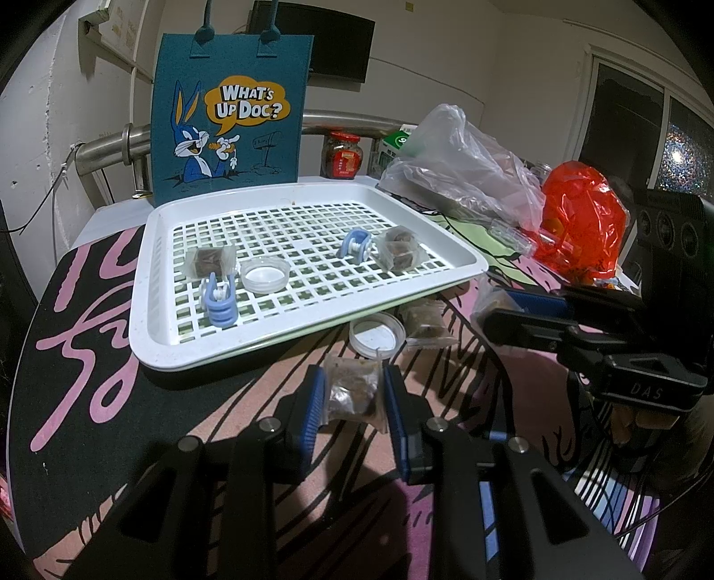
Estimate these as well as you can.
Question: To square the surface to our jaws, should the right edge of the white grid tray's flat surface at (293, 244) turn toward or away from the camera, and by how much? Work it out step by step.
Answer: Normal (right, down, forward): x=0.16, y=-0.79, z=-0.60
Line between the fingertips: x=1.00, y=0.01, z=0.02
Result: turn it 8 degrees toward the camera

